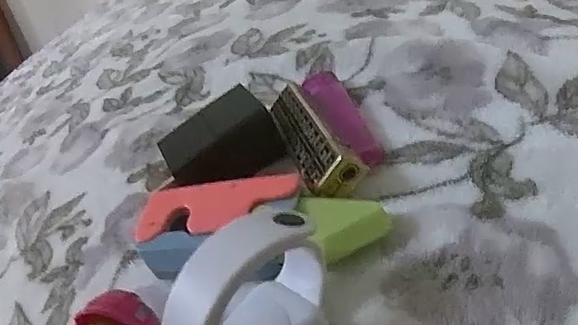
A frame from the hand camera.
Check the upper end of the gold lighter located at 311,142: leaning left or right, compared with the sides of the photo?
Left
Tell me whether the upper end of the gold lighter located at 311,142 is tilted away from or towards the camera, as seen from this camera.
Away from the camera
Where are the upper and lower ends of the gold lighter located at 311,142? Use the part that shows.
278,91 and 344,192
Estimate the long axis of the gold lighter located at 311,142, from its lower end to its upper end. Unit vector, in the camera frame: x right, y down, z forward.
x=-0.29, y=-0.52, z=0.80
